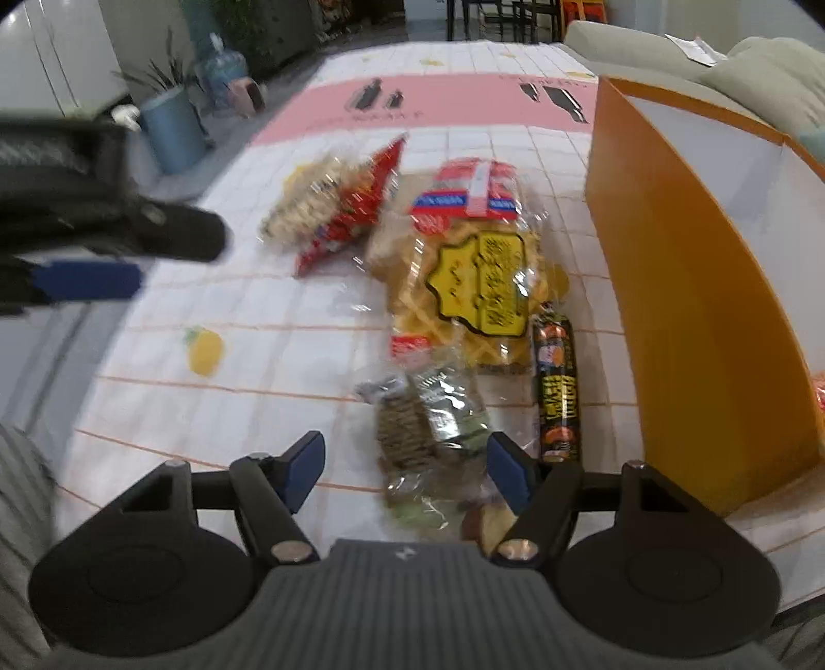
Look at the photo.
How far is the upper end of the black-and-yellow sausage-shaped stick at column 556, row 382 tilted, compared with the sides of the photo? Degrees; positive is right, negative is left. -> -5
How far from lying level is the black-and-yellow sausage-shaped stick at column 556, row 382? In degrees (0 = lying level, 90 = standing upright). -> 8°
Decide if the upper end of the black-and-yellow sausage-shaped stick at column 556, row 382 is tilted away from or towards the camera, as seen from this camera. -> away
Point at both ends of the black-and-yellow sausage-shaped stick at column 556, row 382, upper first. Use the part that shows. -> column 547, row 303 and column 561, row 462
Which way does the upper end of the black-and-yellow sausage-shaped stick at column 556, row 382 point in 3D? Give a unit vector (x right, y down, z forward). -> [0.07, -0.87, 0.49]
